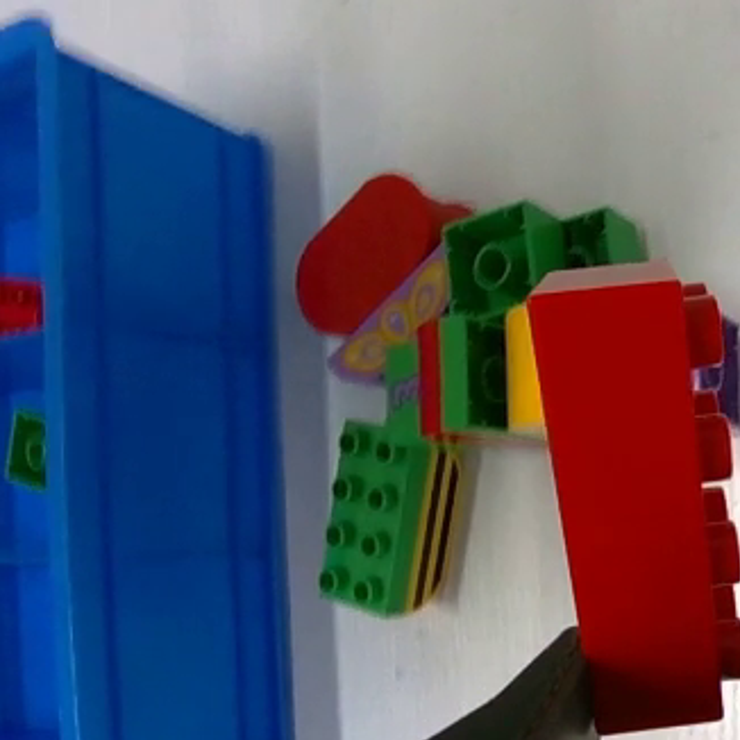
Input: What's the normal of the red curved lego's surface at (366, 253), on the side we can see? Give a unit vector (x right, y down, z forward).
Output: [-0.68, -0.13, -0.72]
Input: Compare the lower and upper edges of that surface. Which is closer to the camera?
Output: lower
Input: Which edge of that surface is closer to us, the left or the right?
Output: right
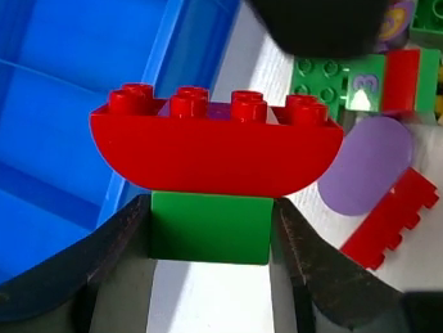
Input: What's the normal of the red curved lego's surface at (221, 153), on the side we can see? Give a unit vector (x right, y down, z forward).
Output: [0.00, 0.29, -0.96]
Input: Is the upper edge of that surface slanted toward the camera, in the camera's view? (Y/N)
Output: Y
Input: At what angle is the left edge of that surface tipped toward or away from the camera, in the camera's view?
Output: 0°
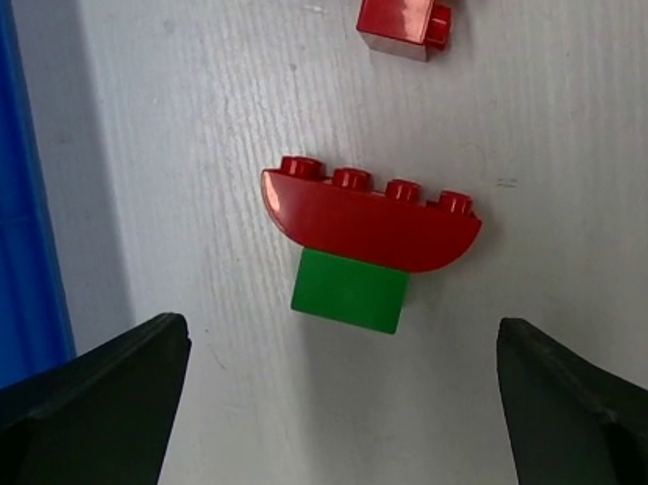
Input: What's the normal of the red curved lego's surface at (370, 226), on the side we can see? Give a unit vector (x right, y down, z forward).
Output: [-0.15, 0.14, -0.98]
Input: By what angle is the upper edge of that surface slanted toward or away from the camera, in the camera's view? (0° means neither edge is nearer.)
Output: 7° toward
